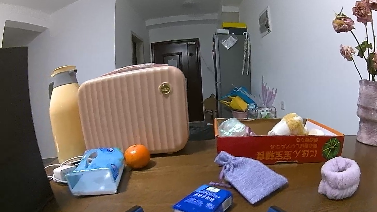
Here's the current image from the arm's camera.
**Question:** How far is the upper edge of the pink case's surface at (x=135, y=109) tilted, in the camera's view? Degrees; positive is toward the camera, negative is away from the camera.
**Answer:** 7

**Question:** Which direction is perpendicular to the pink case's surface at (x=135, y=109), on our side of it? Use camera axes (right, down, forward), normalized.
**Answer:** x=0.00, y=0.09, z=-1.00

